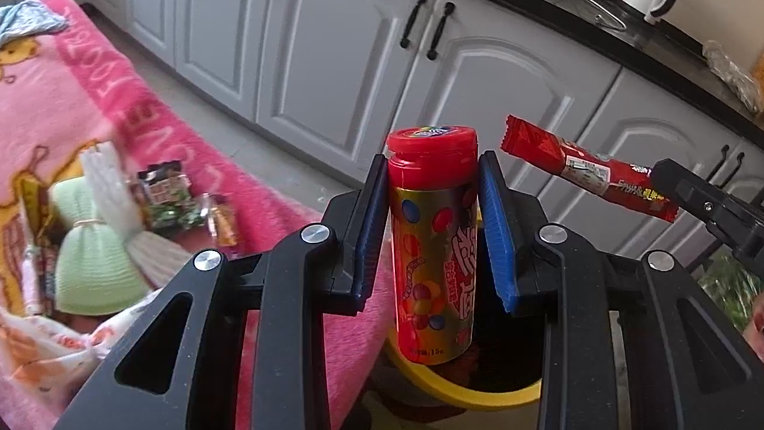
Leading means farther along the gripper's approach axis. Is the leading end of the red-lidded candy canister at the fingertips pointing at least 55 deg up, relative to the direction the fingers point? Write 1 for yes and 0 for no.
1
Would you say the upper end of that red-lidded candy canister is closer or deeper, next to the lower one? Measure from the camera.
closer
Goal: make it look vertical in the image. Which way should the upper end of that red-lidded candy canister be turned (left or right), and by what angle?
turn it 1 deg right
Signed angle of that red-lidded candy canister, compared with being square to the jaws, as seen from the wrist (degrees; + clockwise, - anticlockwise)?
-1
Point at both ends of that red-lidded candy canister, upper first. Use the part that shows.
(434, 126) and (437, 365)
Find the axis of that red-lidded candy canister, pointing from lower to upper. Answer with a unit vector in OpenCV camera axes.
[-0.04, -0.93, -0.35]
